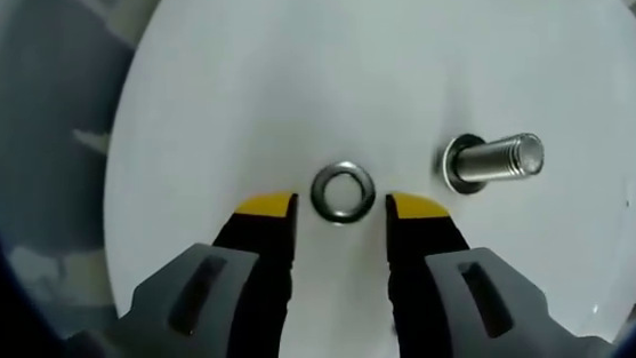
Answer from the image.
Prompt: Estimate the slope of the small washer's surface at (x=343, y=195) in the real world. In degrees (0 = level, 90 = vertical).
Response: 0 deg

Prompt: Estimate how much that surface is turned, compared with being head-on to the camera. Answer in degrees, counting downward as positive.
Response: 6

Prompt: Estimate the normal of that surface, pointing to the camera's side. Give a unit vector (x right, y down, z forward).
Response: [-0.05, 0.03, -1.00]

